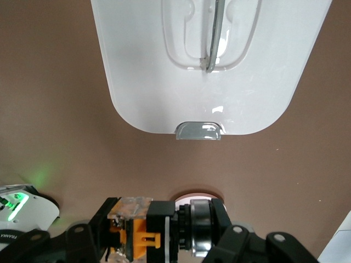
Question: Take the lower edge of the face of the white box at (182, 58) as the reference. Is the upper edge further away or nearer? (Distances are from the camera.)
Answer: nearer

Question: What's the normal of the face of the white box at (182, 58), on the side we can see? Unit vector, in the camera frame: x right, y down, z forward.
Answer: x=-0.01, y=0.59, z=-0.81

